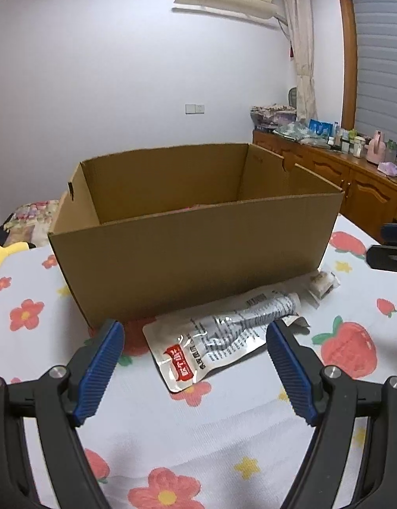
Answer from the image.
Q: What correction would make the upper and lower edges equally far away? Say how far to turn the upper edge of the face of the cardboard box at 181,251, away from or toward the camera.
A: Turn it away from the camera by 39 degrees.
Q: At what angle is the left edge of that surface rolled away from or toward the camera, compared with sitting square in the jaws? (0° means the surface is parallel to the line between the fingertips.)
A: Toward the camera by 18 degrees.
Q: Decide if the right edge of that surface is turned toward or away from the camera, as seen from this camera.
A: Away from the camera.
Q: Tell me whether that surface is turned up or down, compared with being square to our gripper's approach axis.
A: Down.
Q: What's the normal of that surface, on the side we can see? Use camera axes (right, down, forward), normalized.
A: [0.33, 0.61, -0.72]
